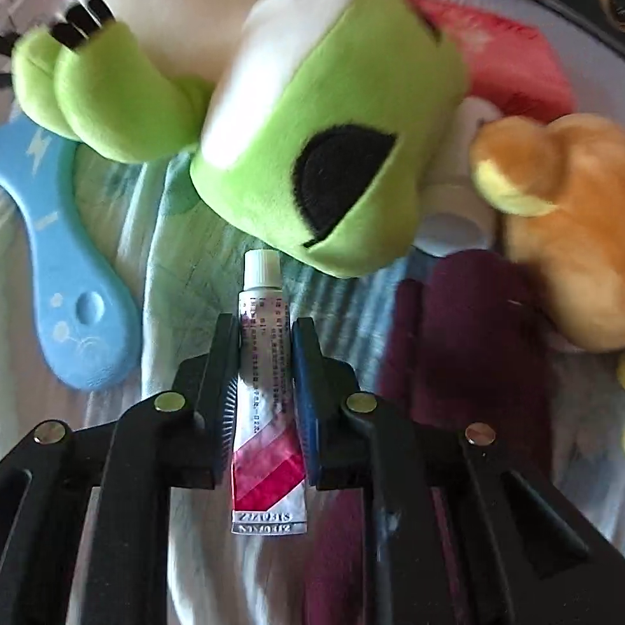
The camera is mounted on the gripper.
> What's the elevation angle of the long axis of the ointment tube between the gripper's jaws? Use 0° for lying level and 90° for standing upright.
15 degrees
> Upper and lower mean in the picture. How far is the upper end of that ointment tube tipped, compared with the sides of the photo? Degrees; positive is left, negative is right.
1
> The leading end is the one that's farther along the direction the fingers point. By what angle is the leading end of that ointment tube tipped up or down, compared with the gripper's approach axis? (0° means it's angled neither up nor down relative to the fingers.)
up by 32 degrees
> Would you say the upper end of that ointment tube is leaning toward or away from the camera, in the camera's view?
away
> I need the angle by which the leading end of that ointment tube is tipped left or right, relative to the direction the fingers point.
left by 1 degree
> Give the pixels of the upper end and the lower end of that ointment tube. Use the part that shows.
(262, 249) and (267, 536)
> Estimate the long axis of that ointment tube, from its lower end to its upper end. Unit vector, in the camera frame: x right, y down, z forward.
x=-0.09, y=-0.87, z=0.49
